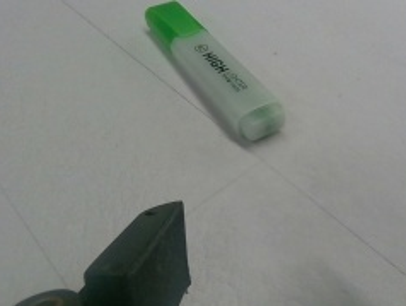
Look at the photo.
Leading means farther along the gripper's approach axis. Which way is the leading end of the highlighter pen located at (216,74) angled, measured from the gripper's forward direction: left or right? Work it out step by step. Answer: Ends: upper (153,2); lower (271,136)
Axis, lower to upper (right, down, forward): [-0.43, -0.62, 0.65]
Fingers: [0.18, -0.18, 0.97]
Result: left
